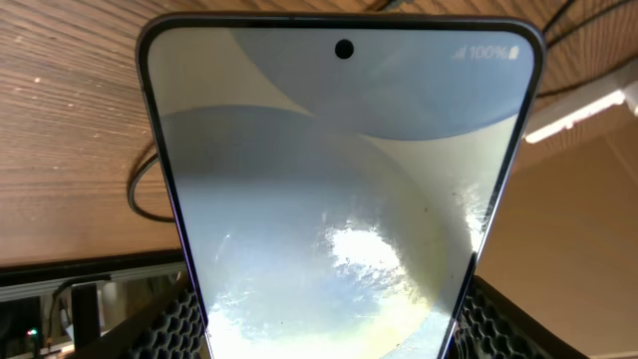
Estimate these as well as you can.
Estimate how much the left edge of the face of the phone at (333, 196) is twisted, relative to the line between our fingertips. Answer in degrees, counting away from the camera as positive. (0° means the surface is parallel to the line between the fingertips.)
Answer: -2
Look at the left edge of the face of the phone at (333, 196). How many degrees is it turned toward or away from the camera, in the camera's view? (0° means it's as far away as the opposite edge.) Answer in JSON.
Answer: {"direction": "toward", "degrees": 4}
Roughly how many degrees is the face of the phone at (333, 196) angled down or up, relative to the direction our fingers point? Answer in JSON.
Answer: {"direction": "down", "degrees": 2}
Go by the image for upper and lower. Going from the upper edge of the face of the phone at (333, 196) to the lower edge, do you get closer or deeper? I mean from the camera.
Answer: Deeper
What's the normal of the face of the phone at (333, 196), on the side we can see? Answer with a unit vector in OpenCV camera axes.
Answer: [0.03, 0.47, -0.88]
